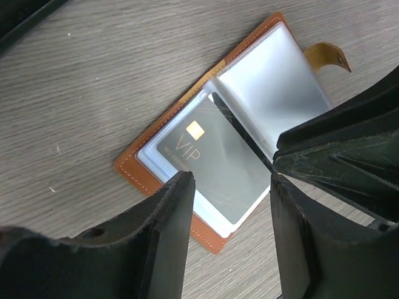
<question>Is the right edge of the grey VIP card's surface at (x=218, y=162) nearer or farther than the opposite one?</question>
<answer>farther</answer>
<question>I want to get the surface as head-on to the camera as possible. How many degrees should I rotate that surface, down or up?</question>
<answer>turn it 13 degrees up</answer>
